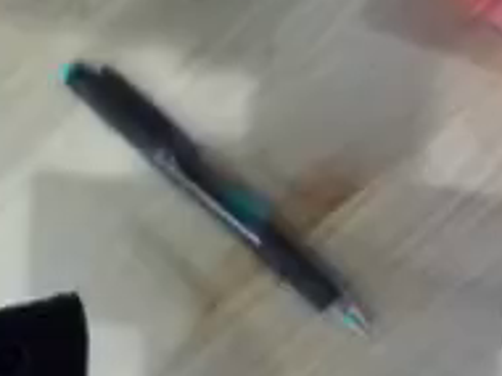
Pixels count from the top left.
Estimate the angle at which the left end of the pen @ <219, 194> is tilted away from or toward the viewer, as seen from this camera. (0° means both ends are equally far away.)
4 deg toward

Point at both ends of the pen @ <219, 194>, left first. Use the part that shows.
<73, 60> and <370, 330>

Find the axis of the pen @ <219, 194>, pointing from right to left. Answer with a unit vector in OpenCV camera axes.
(-0.73, -0.67, -0.09)

